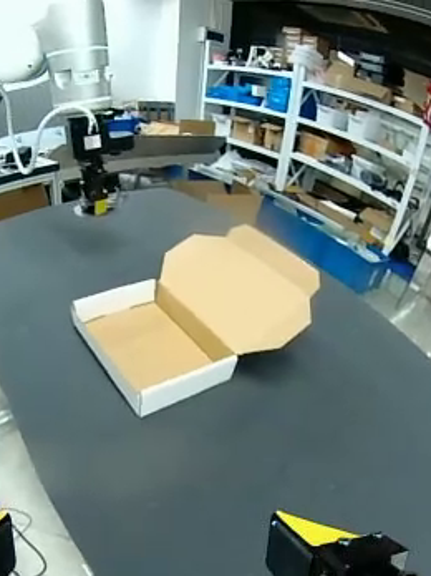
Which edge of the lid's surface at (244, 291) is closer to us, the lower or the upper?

Lower.

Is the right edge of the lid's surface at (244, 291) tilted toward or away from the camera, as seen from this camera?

Toward.

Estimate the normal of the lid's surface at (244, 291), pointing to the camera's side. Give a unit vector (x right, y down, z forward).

x=-0.20, y=-0.64, z=-0.74

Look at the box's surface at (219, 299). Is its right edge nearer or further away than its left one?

Nearer.

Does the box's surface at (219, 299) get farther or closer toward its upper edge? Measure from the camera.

Farther.

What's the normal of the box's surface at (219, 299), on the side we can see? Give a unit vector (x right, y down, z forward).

x=-0.20, y=-0.64, z=-0.74

